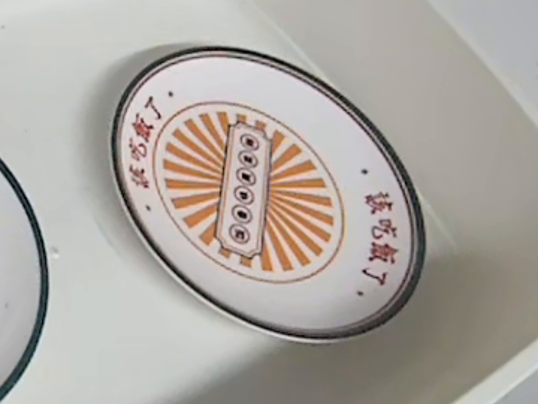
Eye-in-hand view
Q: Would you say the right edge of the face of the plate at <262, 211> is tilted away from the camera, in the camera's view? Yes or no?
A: yes
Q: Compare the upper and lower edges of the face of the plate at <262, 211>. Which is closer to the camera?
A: lower
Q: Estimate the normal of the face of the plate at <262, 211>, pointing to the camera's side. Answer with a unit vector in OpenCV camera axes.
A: x=0.44, y=-0.54, z=-0.71
